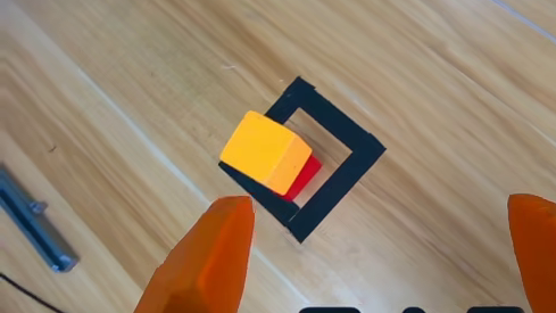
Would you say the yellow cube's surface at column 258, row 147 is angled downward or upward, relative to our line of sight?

Up

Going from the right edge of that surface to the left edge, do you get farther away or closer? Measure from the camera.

Farther away

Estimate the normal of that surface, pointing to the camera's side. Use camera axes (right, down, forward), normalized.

(-0.36, -0.26, -0.90)

